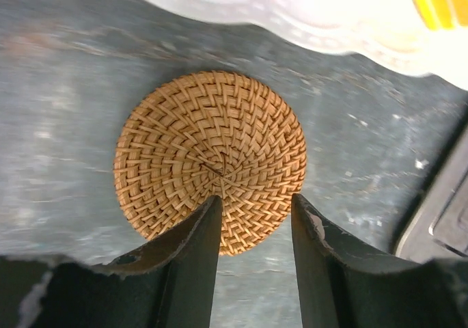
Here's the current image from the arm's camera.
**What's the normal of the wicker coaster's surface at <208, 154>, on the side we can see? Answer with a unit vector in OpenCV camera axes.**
x=0.27, y=0.29, z=-0.92

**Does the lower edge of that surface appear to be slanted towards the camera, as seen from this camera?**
No

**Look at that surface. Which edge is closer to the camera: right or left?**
The left edge

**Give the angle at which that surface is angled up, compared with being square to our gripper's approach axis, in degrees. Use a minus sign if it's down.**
32

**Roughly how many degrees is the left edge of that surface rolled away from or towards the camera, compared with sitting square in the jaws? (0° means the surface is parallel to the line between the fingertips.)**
20 deg towards the camera

